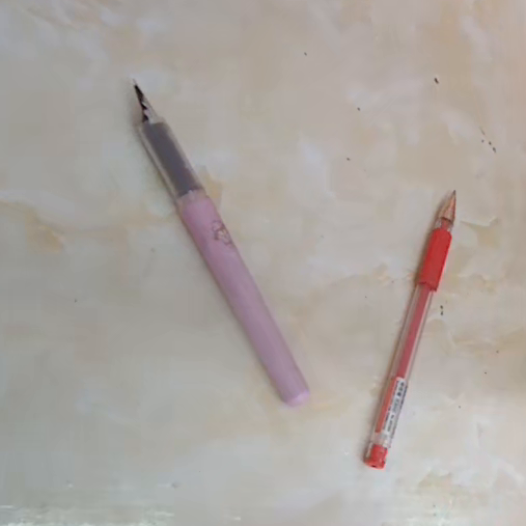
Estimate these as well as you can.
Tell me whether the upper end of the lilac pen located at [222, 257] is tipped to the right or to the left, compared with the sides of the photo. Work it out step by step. Ends: upper [130, 87]; lower [301, 403]
Result: to the left
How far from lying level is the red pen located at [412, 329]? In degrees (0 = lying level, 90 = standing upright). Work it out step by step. Ends: upper [452, 192]; lower [372, 467]
Axis, lower to upper (right, down, forward): [0.35, -0.84, 0.41]
Up: [0.36, -0.31, -0.88]
Result: 1 degree
